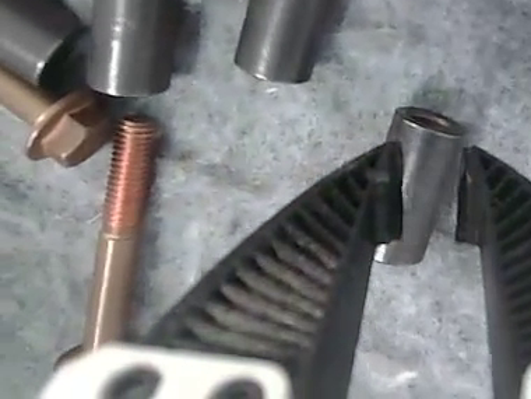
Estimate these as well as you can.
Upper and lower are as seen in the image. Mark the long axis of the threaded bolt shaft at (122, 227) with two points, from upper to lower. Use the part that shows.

(142, 115) and (101, 350)

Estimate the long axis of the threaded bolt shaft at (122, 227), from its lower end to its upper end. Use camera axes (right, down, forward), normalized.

(0.16, -0.91, -0.37)

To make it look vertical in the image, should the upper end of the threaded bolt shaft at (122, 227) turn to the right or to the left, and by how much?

turn it left by 10°

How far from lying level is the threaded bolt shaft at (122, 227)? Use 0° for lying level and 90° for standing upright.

5°

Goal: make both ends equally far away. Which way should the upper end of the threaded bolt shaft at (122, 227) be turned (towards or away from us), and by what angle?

turn it away from us by 26°

